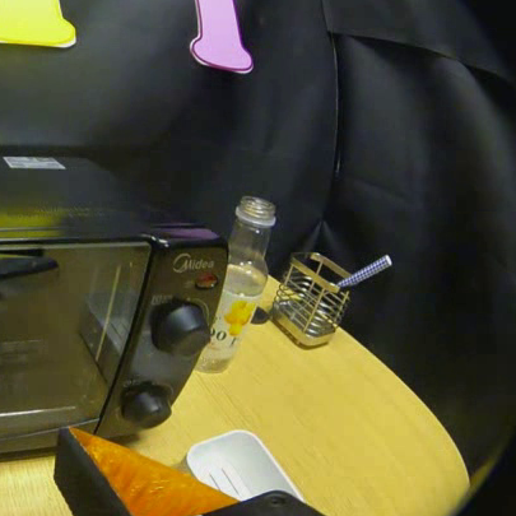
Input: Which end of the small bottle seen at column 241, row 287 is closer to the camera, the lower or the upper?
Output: The upper end
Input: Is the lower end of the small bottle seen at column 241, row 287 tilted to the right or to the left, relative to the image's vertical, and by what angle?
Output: 14° to the left
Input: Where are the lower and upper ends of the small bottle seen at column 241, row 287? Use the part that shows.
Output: column 213, row 375 and column 257, row 197
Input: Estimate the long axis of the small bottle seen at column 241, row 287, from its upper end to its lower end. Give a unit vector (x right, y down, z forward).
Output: (-0.20, 0.97, 0.13)
